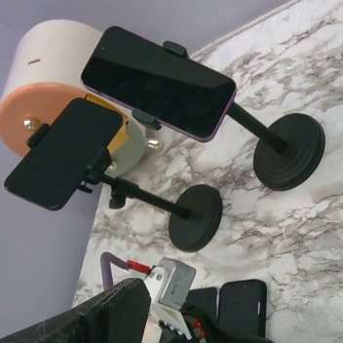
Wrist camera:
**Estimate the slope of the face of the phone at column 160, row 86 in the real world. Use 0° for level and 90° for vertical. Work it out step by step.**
Normal (right, down, forward): [-0.21, -0.26, -0.94]
Up: [-0.76, -0.39, -0.52]
Result: 42 degrees

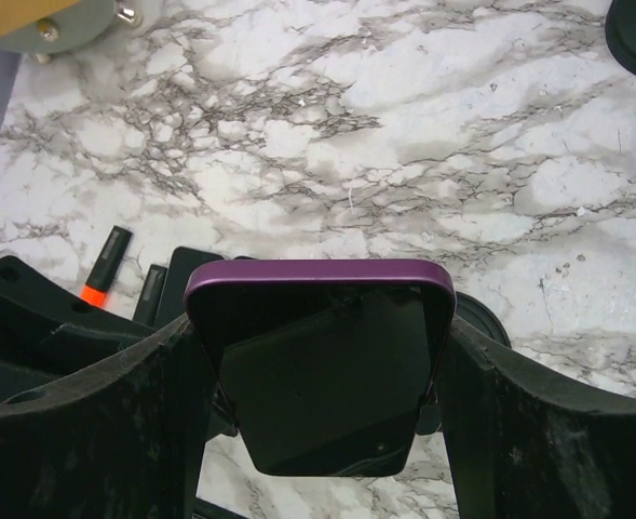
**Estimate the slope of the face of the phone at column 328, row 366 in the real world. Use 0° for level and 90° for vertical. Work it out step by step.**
Normal (right, down, forward): [-0.03, 0.68, -0.74]
Up: [-0.37, -0.18, -0.91]
Result: 56 degrees

